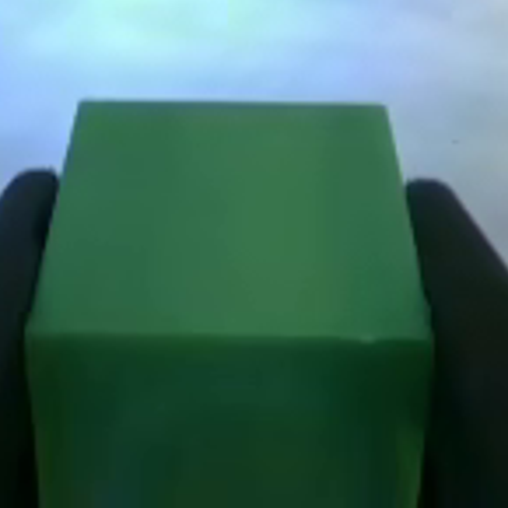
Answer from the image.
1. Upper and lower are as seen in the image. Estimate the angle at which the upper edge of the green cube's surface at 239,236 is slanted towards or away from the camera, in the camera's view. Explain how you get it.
Normal (right, down, forward): x=0.04, y=-0.68, z=-0.73
Result: 44° away from the camera
